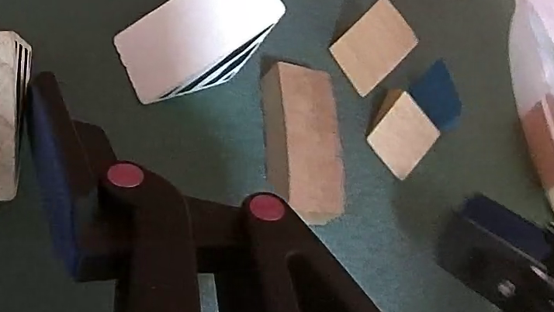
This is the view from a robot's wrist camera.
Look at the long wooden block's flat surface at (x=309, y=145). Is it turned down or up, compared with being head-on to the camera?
Up.

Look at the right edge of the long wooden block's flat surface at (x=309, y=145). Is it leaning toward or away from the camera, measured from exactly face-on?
Away from the camera.

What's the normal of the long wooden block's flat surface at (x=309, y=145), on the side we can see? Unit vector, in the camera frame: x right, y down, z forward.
(0.55, -0.37, -0.74)

